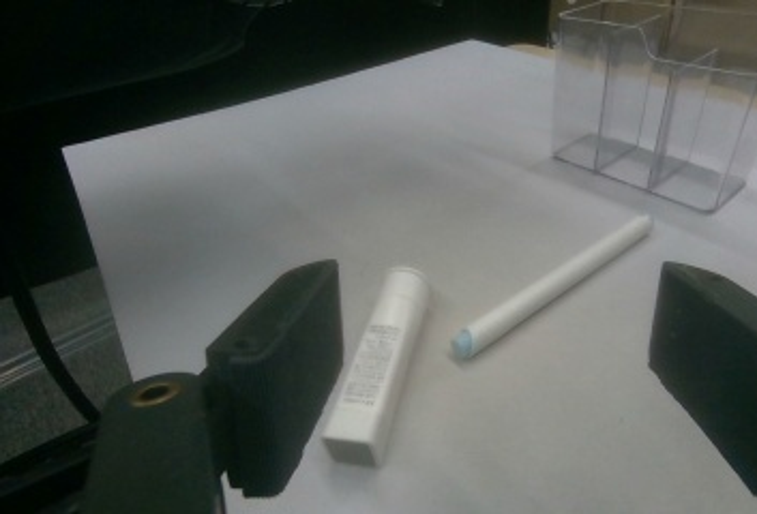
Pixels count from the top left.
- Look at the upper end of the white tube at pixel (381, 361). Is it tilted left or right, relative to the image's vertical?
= Right
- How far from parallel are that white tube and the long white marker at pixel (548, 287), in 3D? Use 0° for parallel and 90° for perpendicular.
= 41 degrees
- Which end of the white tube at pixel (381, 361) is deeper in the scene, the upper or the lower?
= Upper
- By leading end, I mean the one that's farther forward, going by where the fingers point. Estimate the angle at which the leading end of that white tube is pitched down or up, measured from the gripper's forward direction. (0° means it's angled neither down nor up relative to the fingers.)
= Up by 24 degrees
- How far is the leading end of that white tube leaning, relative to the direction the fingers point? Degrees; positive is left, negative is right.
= -11
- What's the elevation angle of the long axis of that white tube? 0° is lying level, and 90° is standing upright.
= 3 degrees
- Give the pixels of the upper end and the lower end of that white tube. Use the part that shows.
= (412, 269) and (346, 463)
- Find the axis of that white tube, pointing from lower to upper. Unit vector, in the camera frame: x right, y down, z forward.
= [0.28, -0.66, 0.70]
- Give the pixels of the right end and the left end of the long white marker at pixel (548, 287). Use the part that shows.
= (650, 219) and (452, 351)
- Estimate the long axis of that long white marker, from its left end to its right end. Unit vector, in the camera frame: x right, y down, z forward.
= [0.84, -0.42, 0.34]
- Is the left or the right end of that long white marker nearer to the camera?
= Left
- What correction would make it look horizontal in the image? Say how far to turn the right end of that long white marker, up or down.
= Turn it down by 34 degrees
